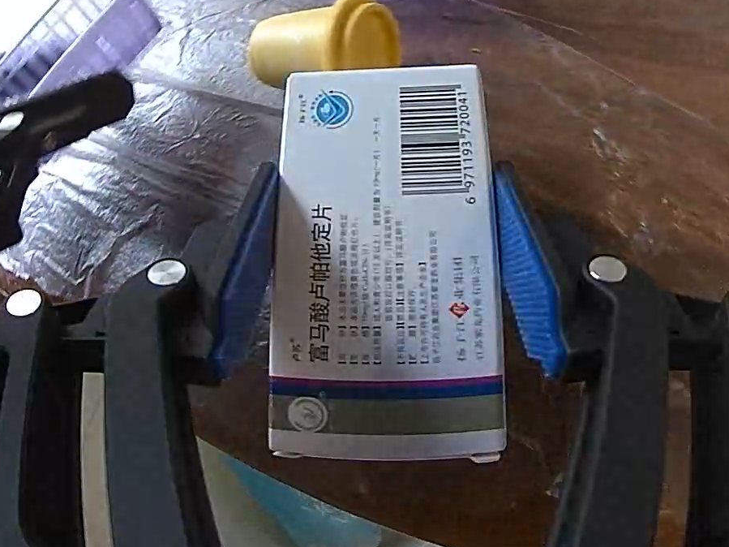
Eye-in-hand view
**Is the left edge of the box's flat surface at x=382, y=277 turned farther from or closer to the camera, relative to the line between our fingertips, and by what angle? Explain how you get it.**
Normal (right, down, forward): [-0.12, -0.15, -0.98]
Line between the fingertips: [1.00, 0.01, -0.05]
Result: farther from the camera by 4°

